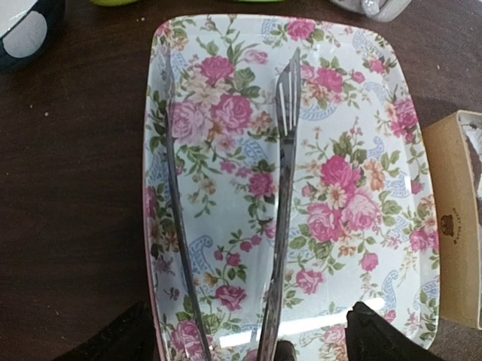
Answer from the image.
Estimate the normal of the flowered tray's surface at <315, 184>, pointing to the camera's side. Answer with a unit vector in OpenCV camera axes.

x=0.10, y=-0.19, z=-0.98

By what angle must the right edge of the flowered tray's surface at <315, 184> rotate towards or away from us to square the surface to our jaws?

turn it towards us by 8 degrees

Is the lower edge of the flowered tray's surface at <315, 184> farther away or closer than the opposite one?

closer

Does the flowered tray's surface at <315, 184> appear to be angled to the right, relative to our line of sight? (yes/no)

yes

